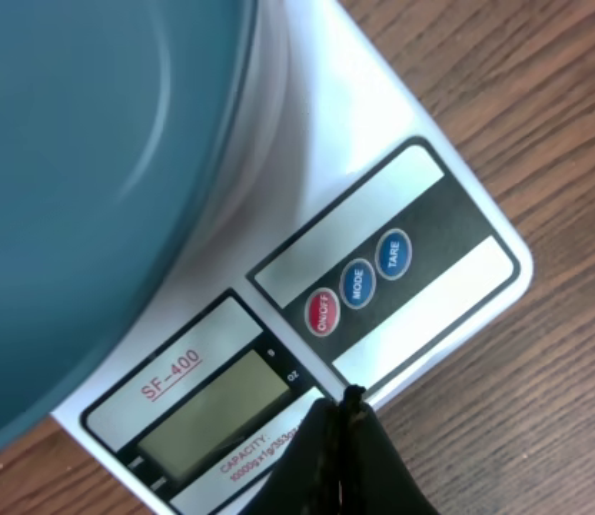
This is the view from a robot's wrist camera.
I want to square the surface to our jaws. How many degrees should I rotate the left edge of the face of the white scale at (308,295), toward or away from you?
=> Turn it away from me by 3 degrees.
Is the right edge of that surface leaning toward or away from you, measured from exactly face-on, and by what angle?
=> Toward by 2 degrees.
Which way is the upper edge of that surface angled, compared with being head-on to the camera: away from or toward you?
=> Toward.
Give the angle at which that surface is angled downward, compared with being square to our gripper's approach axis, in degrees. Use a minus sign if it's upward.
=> -16
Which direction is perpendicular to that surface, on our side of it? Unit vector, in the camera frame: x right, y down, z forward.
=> [-0.06, 0.17, -0.98]
